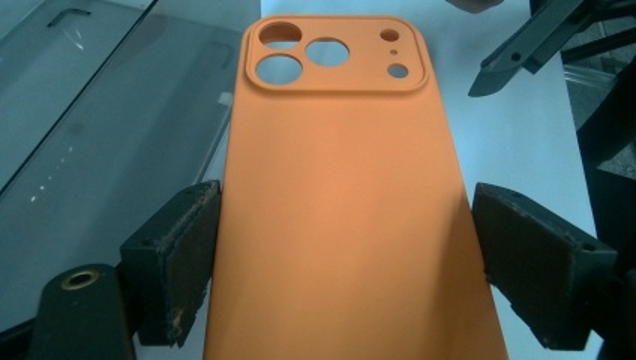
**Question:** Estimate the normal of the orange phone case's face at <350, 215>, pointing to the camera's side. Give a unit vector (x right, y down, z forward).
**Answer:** [0.06, -0.47, -0.88]

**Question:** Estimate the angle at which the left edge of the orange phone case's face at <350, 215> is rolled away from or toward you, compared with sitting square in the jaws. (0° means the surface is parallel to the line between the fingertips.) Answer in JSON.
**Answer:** {"direction": "toward", "degrees": 3}

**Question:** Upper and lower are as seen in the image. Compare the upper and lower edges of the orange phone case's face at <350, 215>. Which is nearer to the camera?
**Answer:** the lower edge

